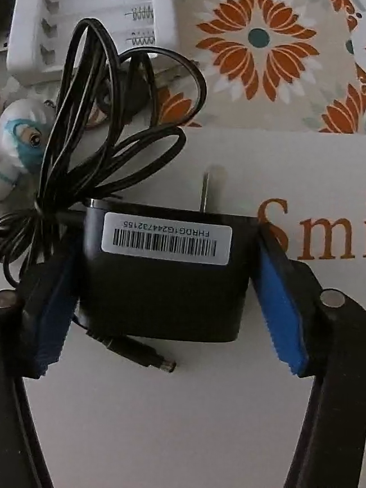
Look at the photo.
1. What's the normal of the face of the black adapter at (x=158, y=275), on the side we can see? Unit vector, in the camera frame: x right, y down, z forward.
[0.04, 0.26, -0.97]
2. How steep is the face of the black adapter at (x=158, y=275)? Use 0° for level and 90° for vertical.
14°.
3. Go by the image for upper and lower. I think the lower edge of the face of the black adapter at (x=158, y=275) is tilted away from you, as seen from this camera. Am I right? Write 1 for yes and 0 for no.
1
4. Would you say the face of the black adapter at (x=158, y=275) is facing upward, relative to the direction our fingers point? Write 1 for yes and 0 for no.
1
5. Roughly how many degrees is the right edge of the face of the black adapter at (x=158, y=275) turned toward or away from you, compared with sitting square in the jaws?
0°.
